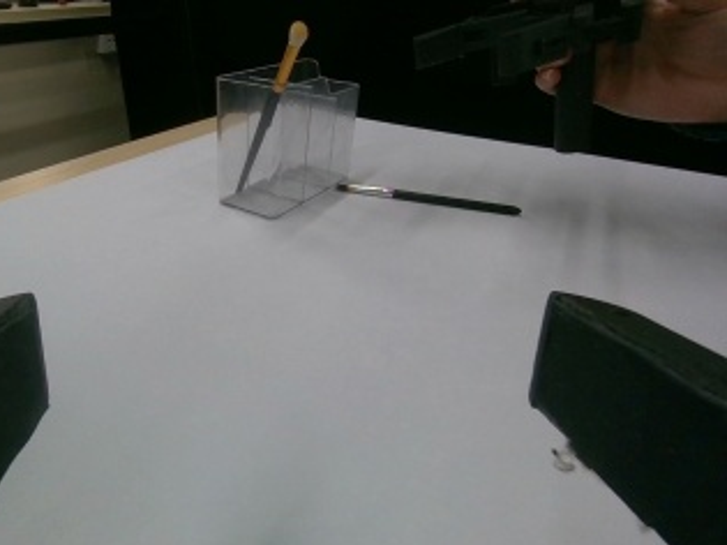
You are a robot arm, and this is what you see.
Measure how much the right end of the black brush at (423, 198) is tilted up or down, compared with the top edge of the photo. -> down by 8°
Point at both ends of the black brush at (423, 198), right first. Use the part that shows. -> (520, 211) and (336, 186)
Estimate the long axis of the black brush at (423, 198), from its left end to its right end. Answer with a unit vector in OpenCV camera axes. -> x=0.98, y=0.19, z=-0.09
